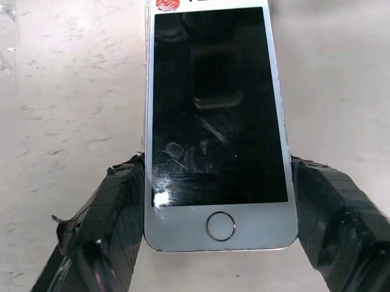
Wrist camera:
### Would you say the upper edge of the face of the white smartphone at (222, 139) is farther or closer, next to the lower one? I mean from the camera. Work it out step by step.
Normal (right, down, forward): x=-0.04, y=-0.24, z=-0.97
Result: Farther.

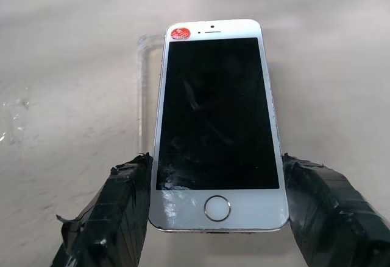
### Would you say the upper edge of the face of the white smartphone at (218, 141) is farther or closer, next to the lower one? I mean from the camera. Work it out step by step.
Normal (right, down, forward): x=-0.08, y=-0.49, z=-0.87
Result: Farther.

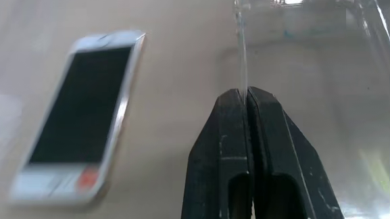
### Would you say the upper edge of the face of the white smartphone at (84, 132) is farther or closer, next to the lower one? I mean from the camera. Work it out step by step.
Normal (right, down, forward): x=-0.25, y=-0.45, z=-0.85
Result: Farther.

